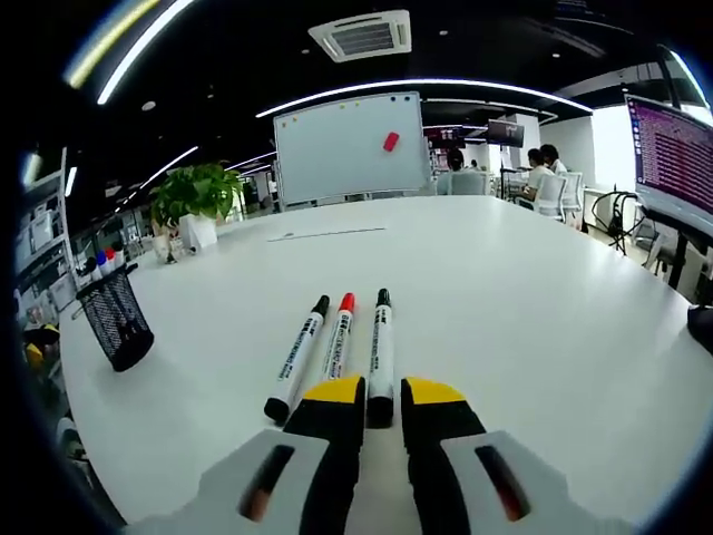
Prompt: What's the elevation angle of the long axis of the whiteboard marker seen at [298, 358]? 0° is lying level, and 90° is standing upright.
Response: 0°

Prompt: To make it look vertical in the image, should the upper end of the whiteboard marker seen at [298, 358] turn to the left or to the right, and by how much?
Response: turn it left by 23°

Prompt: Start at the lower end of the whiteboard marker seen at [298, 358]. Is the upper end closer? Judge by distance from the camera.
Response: nope

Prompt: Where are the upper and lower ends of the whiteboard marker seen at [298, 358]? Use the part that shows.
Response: [325, 295] and [273, 420]

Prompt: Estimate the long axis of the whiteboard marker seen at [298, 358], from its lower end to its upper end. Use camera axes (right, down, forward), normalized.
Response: x=0.11, y=-0.39, z=0.92

